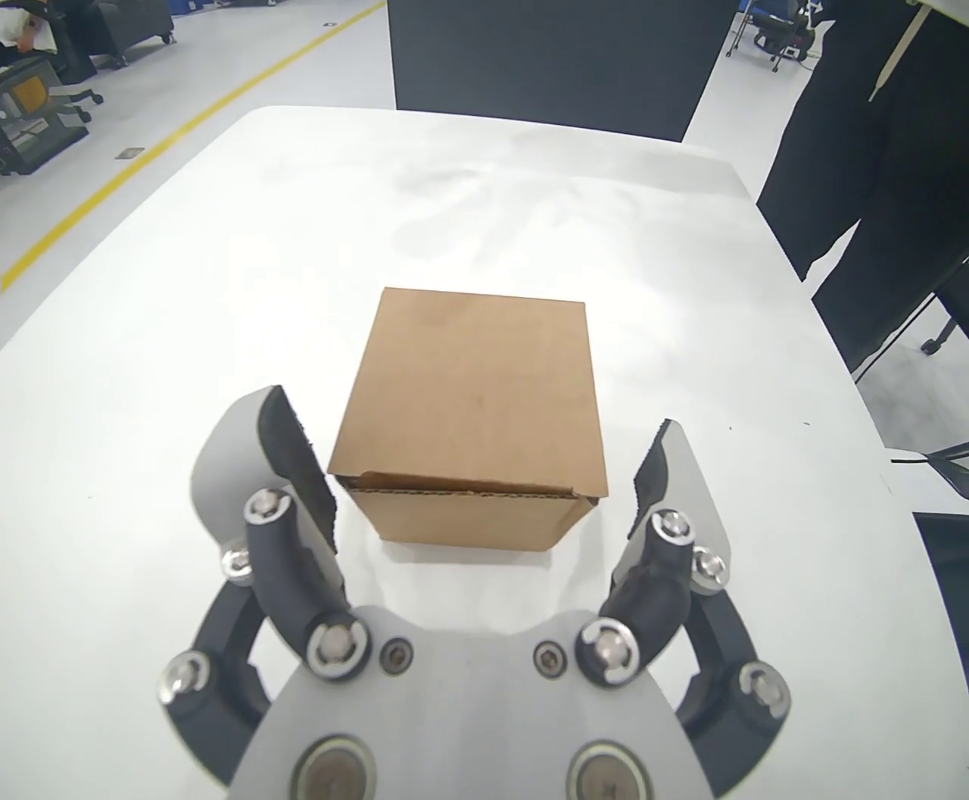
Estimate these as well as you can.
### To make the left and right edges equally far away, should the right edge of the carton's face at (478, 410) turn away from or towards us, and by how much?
Turn it towards us by 4 degrees

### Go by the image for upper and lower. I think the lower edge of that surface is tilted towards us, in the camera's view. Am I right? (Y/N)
Y

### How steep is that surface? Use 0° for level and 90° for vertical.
1 degree

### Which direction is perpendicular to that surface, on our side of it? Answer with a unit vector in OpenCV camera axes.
(0.07, -0.54, -0.84)

